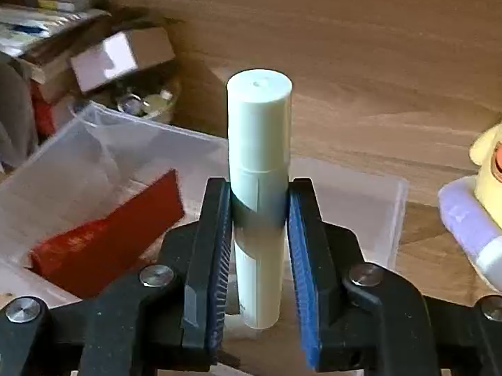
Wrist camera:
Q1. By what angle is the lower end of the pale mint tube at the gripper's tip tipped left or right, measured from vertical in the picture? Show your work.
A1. Ends: lower (259, 328); upper (261, 70)
Result: 0 degrees

